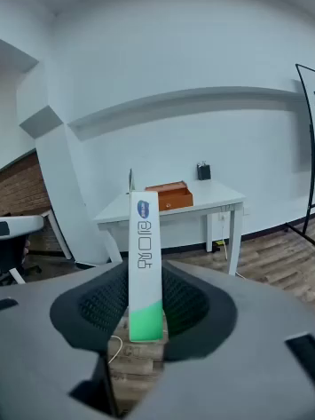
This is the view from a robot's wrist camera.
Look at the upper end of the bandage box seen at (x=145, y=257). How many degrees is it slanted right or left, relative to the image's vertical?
2 degrees left.
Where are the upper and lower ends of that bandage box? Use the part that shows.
(x=143, y=182) and (x=147, y=342)
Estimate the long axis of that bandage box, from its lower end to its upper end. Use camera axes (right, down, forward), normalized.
(-0.06, -0.96, 0.26)
